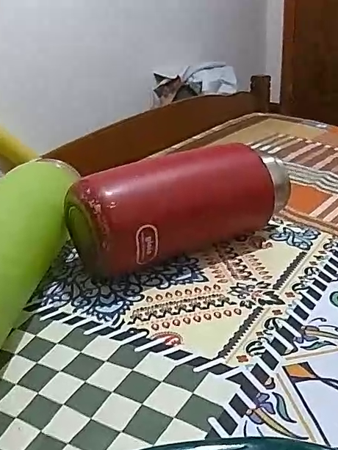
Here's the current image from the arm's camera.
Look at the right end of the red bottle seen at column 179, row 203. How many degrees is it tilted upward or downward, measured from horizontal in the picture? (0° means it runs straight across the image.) upward by 17 deg
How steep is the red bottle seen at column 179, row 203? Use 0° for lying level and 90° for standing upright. 3 deg
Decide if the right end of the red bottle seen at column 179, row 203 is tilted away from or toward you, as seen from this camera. away from me
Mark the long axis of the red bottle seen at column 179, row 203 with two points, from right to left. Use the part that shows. column 288, row 175 and column 73, row 242
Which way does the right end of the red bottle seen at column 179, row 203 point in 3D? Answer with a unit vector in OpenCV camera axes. [0.85, -0.31, 0.43]
